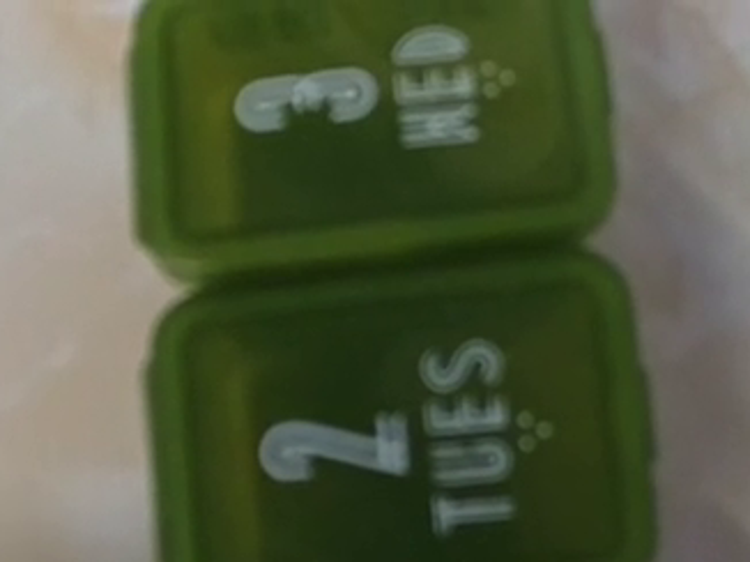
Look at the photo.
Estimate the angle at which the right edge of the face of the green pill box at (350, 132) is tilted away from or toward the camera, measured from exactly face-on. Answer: toward by 8°
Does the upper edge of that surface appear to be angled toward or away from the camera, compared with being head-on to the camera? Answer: away
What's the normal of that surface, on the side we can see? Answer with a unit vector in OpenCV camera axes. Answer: [-0.11, -0.26, -0.96]
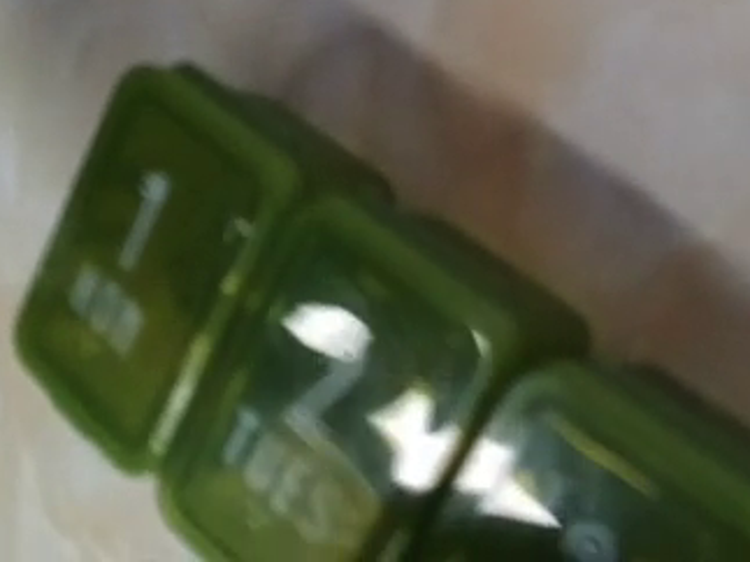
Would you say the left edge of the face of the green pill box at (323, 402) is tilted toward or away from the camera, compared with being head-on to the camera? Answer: away
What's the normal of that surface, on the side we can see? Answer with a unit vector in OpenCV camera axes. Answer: [-0.56, -0.04, -0.82]
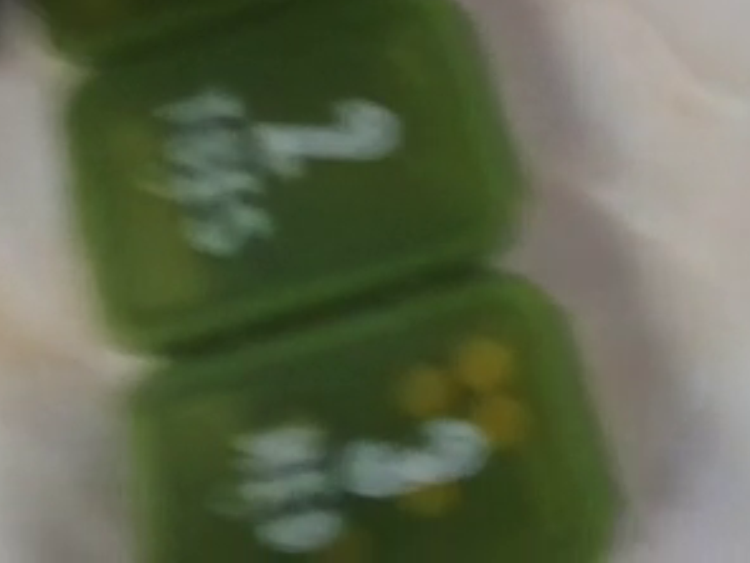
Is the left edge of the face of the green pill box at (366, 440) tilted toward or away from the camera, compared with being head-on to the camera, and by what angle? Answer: away by 3°
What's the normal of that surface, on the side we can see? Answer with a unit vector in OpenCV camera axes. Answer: [-0.05, -0.11, -0.99]
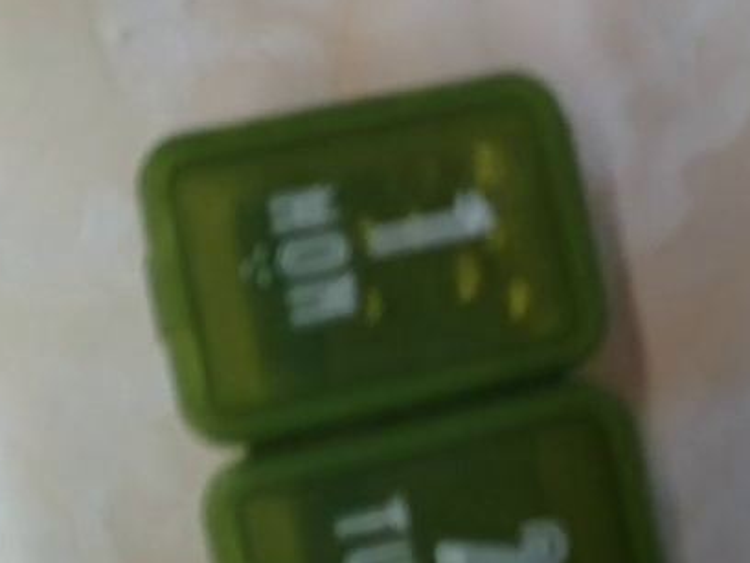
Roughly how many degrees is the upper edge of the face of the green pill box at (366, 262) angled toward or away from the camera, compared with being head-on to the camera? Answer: away by 5°
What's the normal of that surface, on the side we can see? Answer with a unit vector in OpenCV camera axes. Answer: [0.10, -0.07, -0.99]
